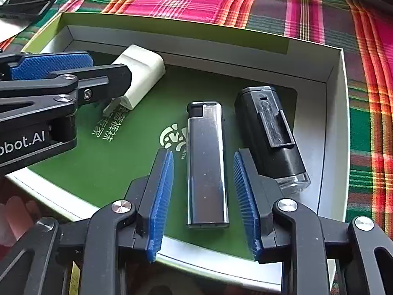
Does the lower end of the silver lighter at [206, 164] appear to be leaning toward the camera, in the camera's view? Yes
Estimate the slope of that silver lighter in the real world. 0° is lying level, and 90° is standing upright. 1°
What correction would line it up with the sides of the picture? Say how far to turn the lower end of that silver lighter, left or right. Turn it left by 3°
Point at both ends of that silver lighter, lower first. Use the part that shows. [208, 228] and [203, 101]
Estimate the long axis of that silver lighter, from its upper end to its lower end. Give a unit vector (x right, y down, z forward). [0.02, 0.90, -0.44]
